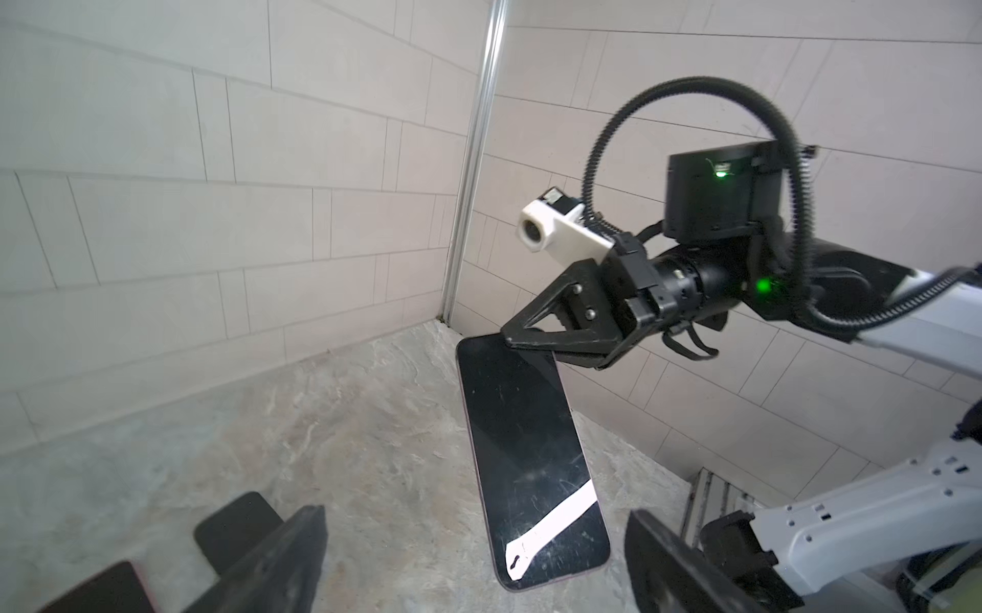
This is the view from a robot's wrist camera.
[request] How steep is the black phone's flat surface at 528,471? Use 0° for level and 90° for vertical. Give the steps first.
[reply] Normal (right, down, forward): (0.14, -0.53, -0.84)
Up: (0.22, -0.89, -0.39)
Result: 34 degrees.
